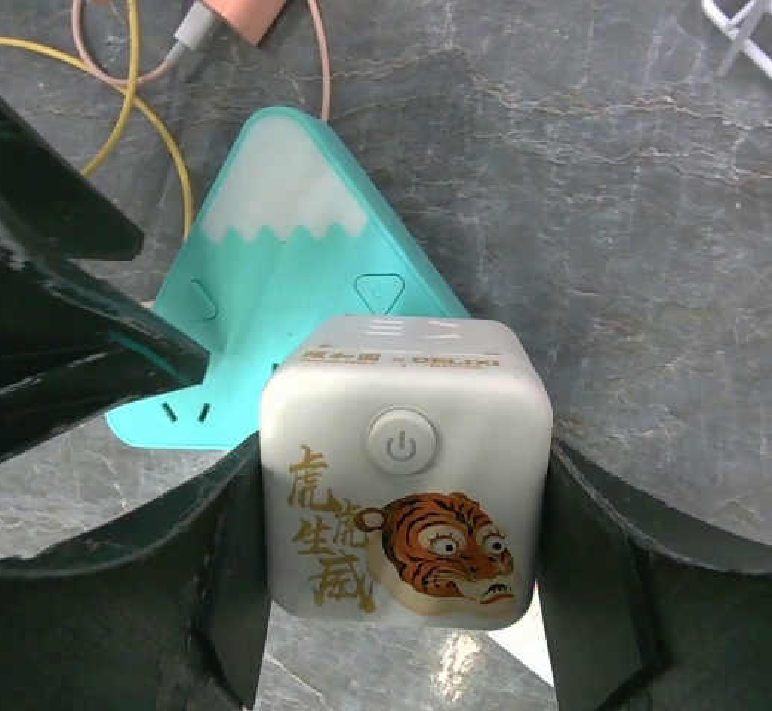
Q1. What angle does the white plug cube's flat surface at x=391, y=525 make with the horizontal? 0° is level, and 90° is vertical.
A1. 11°

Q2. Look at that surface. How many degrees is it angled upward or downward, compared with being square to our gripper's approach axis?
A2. 39° upward

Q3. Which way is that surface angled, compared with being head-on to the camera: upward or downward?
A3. Downward

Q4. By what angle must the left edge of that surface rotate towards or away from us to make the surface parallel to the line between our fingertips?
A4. Turn it 3° towards us

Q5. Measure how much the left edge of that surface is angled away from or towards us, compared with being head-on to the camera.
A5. 5° away from us

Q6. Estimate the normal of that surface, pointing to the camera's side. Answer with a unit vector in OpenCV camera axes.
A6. (-0.10, 0.18, -0.98)

